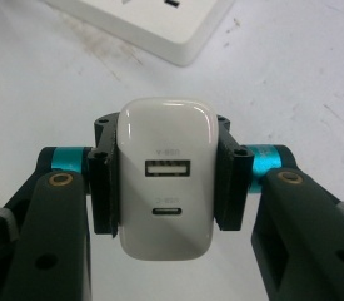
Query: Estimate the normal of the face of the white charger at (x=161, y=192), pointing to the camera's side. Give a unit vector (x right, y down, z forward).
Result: [0.08, 0.18, -0.98]
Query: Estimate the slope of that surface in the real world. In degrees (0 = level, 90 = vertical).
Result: 28°
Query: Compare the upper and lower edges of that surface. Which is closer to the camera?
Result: the upper edge
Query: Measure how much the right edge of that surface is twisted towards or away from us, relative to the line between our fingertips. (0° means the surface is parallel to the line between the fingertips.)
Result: towards us by 3°
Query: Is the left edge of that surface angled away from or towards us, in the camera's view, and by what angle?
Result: towards us by 2°
